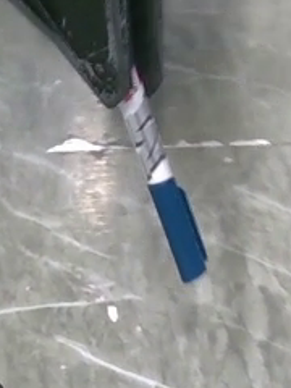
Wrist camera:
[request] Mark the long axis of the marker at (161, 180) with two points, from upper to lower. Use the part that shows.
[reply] (122, 74) and (198, 279)
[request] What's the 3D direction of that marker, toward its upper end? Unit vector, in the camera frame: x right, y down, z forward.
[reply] x=-0.35, y=-0.92, z=-0.18
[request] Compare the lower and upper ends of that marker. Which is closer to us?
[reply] Upper
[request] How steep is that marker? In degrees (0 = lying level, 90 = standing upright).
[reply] 23 degrees
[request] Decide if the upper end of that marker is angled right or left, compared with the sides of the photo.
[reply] Left
